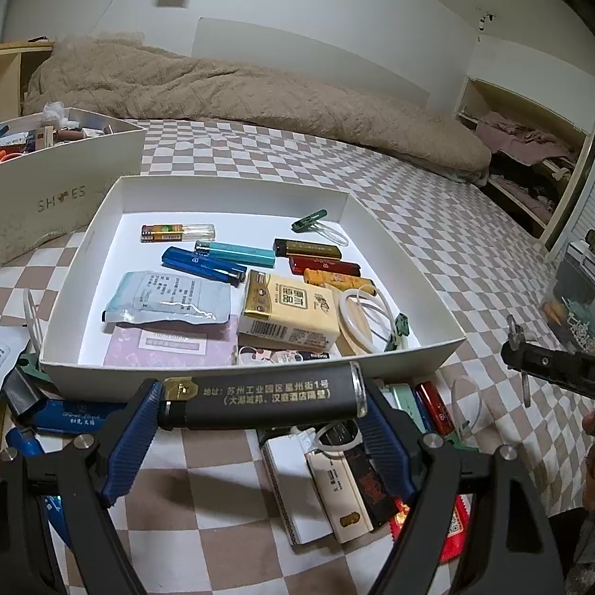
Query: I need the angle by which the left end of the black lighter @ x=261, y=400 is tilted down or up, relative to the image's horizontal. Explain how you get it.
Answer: Ends: left x=157, y=406; right x=364, y=385
Result: down by 6 degrees
